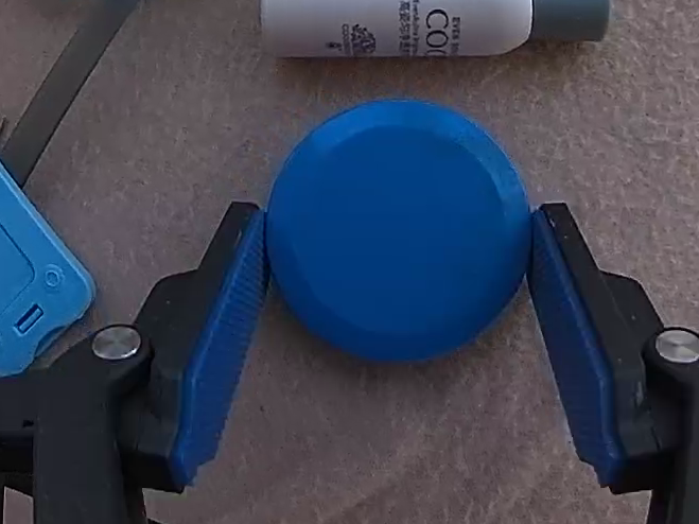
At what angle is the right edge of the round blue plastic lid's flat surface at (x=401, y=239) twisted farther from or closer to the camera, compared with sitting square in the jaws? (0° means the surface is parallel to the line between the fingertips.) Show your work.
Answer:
Normal (right, down, forward): (-0.07, 0.11, -0.99)
Line between the fingertips: (1.00, 0.01, -0.07)
Result: 0 deg
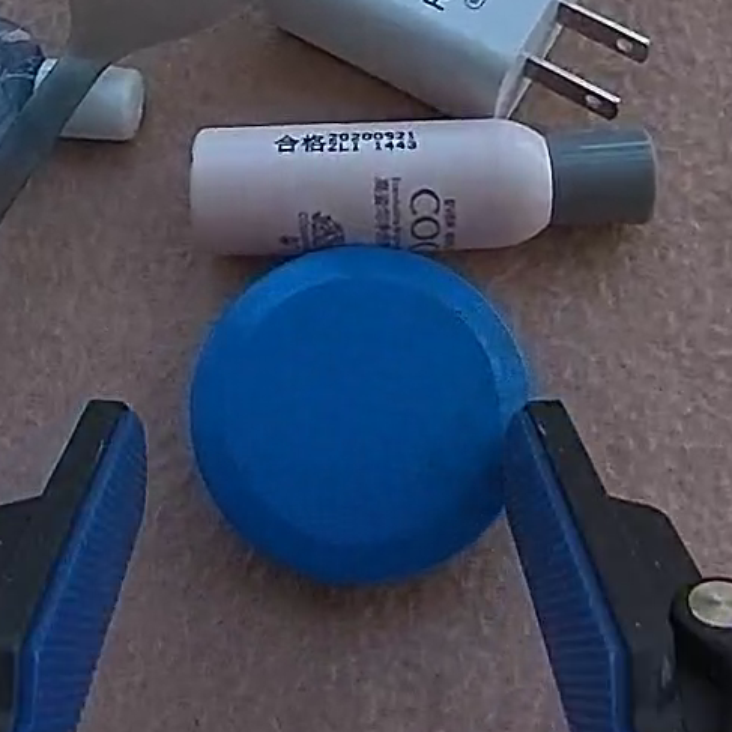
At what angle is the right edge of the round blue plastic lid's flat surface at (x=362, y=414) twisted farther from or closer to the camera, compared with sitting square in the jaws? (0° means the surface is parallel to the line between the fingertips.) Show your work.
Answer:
Normal (right, down, forward): (-0.03, -0.18, -0.98)
Line between the fingertips: (1.00, 0.00, 0.05)
Result: closer by 5 deg
